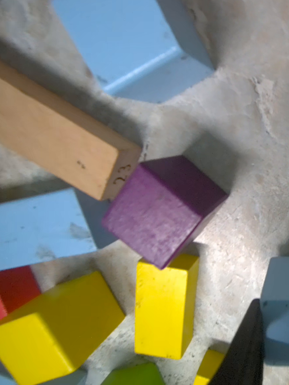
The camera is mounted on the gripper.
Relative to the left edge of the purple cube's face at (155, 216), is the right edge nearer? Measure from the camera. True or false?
true
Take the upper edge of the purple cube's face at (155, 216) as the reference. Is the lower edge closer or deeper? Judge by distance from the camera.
deeper
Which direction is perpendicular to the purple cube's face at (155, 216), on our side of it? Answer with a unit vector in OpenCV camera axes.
x=-0.54, y=0.21, z=-0.82
